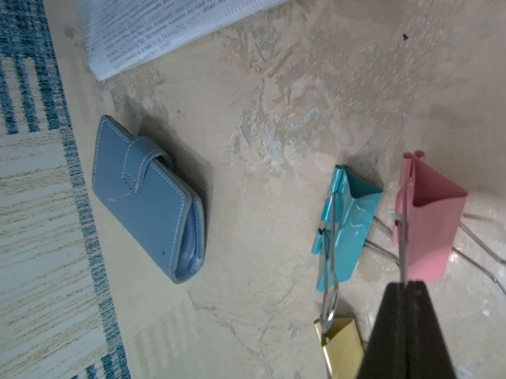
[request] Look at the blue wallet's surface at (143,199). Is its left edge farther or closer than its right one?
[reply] farther
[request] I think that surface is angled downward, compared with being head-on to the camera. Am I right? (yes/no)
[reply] yes
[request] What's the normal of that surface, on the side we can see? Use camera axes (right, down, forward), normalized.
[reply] x=-0.73, y=0.21, z=-0.65
